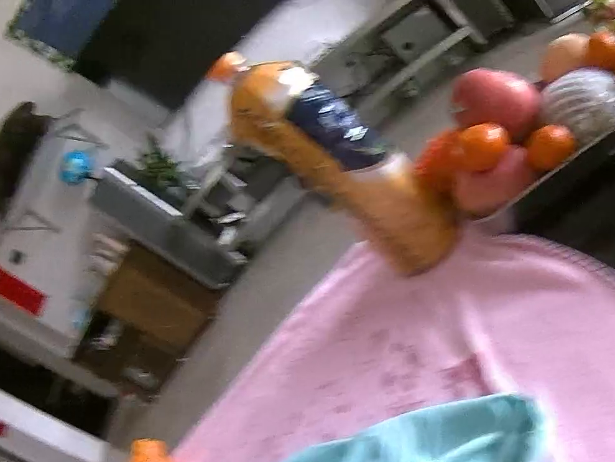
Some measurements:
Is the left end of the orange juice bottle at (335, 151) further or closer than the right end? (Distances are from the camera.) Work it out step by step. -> Ends: left (219, 59); right (445, 254)
Axis, right to left (right, down, forward): x=-0.75, y=-0.61, z=-0.25
Result: closer
